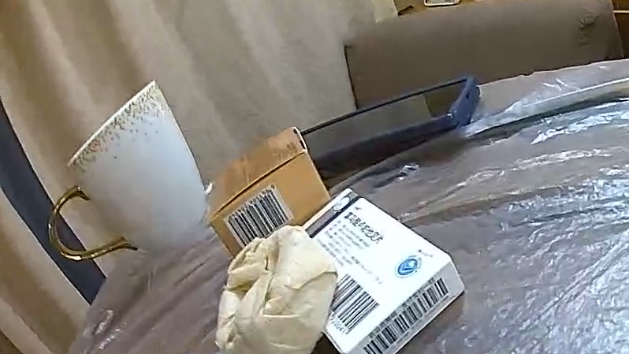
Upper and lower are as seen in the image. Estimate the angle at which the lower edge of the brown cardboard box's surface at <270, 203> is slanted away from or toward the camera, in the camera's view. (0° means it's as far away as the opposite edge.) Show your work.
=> Normal (right, down, forward): x=0.13, y=0.24, z=-0.96
Result: Away by 16°.
